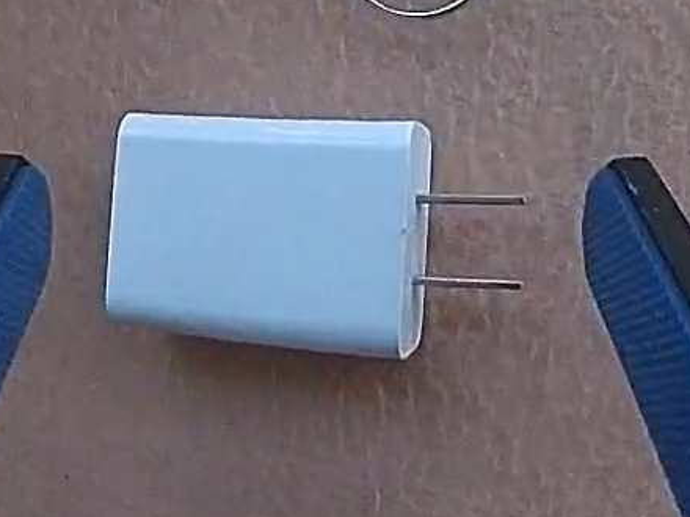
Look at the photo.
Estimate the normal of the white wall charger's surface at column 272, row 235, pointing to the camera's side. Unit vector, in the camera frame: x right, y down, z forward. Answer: [-0.20, 0.06, -0.98]
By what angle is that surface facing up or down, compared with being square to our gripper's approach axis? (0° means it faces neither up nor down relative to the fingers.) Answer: 31 degrees up
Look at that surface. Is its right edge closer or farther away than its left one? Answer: closer
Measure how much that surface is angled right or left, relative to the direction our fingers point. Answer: 16 degrees left
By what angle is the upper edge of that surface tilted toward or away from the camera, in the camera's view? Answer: 2 degrees toward the camera
